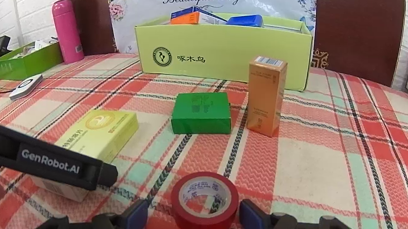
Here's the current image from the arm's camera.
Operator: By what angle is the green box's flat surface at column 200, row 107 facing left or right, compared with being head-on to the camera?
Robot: 3° left.
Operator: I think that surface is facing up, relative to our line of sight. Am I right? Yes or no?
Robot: Yes.
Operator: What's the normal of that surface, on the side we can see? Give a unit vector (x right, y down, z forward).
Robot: x=-0.02, y=-0.84, z=-0.54
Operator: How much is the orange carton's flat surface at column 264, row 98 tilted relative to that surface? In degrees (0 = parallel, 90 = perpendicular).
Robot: 84°.
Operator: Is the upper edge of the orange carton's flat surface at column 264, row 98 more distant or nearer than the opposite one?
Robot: Nearer.
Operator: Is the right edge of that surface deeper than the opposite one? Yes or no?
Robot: No.
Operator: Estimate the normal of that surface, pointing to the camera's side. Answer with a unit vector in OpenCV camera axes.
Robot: x=-0.53, y=0.55, z=-0.65
